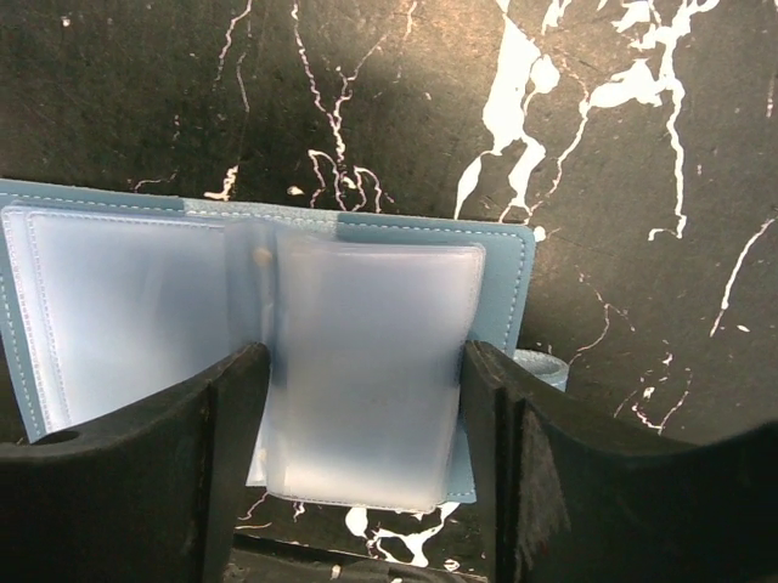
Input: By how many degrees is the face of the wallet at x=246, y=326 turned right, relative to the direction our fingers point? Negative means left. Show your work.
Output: Normal (right, down, forward): [-0.04, 0.31, -0.95]
Fingers: [-0.02, -0.76, 0.64]
Result: -4
